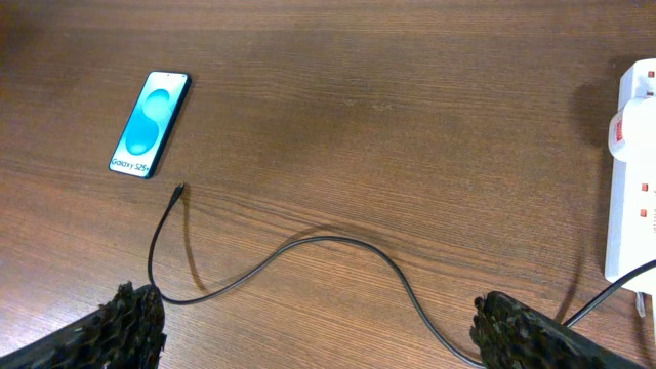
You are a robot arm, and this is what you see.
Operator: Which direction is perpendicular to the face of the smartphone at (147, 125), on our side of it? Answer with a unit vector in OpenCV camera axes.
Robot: [-0.26, -0.29, -0.92]
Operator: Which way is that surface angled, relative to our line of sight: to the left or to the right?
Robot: left
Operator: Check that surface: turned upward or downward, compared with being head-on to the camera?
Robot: up
